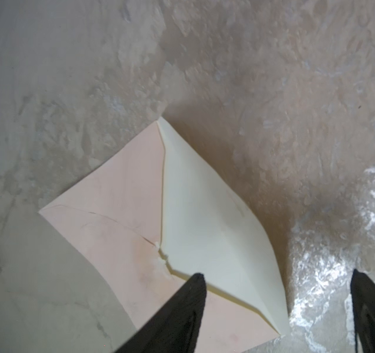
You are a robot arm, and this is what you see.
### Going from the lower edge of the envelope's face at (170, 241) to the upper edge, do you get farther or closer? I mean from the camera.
closer

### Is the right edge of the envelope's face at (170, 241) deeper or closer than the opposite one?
closer

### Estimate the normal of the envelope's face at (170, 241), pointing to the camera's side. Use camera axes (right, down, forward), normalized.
[-0.58, 0.13, -0.80]

